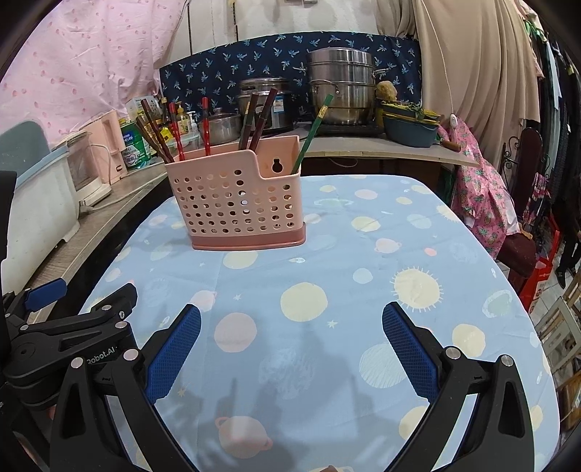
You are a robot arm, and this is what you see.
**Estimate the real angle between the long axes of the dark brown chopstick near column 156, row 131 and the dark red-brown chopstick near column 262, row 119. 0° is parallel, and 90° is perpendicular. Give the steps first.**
Ends: upper column 142, row 99; lower column 172, row 162
Axis, lower to upper (right, down, forward): (-0.29, -0.75, -0.60)
Other ends: upper column 274, row 88; lower column 251, row 150
Other axis, lower to upper: (0.36, -0.73, -0.58)
Result: 38 deg

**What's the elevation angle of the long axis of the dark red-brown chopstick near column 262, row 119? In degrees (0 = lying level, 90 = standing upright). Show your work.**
Ends: lower column 251, row 150; upper column 274, row 88
Axis, upper to lower (right, down, forward): (-0.36, 0.73, 0.58)
Up: (-0.09, -0.80, -0.59)
Result: 64 deg

